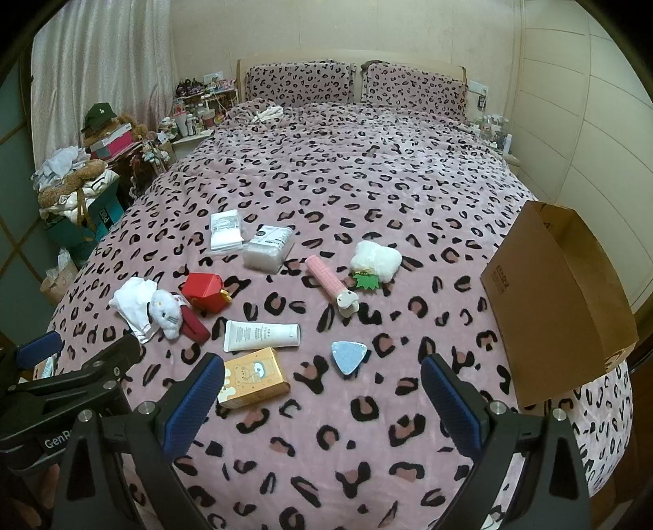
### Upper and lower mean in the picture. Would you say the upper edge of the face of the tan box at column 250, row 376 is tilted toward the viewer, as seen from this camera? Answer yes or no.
No

